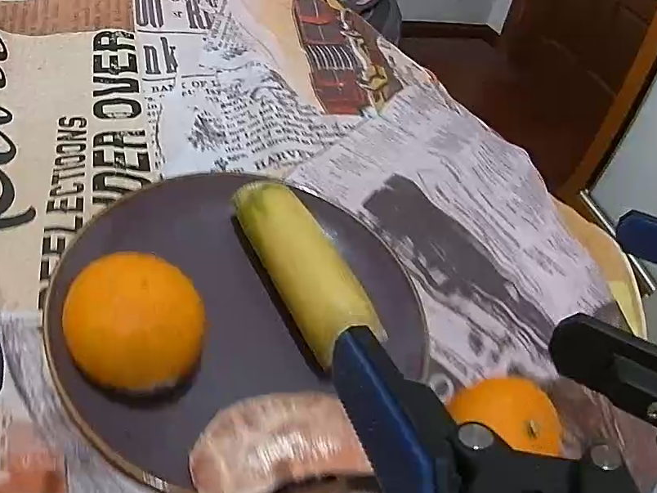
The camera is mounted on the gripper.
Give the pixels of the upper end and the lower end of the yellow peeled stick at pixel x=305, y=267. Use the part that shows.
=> x=248, y=182 and x=360, y=353
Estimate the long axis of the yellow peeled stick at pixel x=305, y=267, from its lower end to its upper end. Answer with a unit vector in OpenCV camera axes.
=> [-0.52, -0.71, 0.47]
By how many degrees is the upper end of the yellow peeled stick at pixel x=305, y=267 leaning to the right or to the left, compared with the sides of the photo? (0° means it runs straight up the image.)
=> to the left by 33°
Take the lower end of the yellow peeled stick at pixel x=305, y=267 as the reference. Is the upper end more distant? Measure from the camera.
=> yep
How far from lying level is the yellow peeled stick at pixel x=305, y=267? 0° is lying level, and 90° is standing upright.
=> 0°
